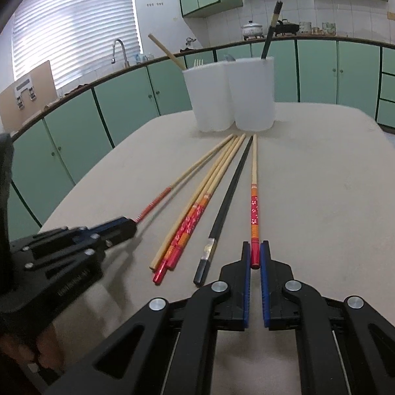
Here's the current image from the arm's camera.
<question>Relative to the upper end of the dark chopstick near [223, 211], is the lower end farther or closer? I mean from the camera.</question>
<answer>Closer</answer>
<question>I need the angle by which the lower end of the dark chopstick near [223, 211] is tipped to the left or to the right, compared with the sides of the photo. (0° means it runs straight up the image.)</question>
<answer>20 deg left</answer>
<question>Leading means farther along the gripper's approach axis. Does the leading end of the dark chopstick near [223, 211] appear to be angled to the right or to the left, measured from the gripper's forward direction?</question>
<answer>Right</answer>
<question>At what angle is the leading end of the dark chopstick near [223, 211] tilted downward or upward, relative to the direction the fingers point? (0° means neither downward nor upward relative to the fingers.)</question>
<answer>25 deg up</answer>
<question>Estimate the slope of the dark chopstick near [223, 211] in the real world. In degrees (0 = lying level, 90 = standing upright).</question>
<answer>1 deg</answer>
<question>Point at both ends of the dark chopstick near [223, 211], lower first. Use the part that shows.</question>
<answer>[197, 286] and [252, 136]</answer>
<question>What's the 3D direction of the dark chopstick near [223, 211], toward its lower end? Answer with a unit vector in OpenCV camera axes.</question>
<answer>x=-0.35, y=0.65, z=-0.68</answer>
